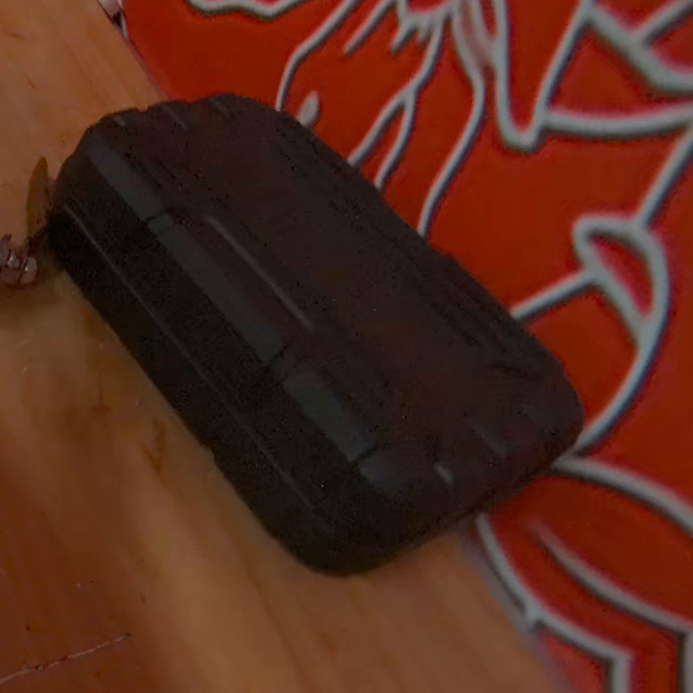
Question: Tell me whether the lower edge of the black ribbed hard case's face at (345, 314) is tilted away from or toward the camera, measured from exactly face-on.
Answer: toward the camera

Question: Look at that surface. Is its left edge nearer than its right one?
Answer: yep

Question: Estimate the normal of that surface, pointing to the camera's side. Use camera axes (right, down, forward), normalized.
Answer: (0.54, -0.65, -0.54)

